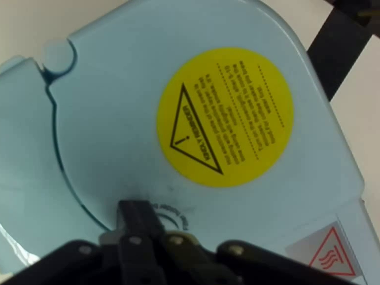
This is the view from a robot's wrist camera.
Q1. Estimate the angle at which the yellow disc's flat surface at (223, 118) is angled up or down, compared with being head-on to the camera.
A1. 0°

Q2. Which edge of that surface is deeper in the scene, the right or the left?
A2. the right edge

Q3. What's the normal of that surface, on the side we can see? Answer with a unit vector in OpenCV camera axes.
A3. x=0.38, y=0.05, z=-0.92

